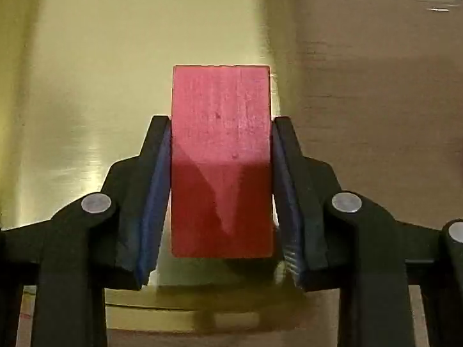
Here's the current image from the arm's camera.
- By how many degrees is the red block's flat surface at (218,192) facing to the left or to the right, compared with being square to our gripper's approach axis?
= Left by 4 degrees
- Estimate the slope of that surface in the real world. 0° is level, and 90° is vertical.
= 9 degrees
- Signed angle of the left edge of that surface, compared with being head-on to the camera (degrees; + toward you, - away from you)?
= -3
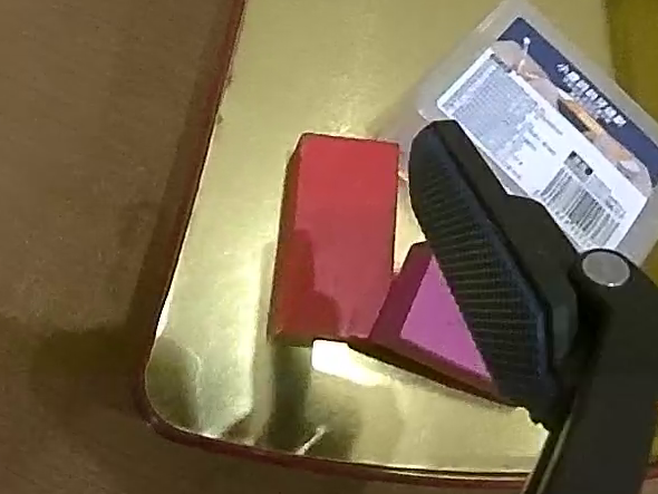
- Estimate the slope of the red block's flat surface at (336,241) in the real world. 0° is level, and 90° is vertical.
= 4 degrees
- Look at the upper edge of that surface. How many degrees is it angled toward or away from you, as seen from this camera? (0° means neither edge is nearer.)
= Away by 11 degrees
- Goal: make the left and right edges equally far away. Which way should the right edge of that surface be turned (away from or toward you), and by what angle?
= Turn it toward me by 11 degrees
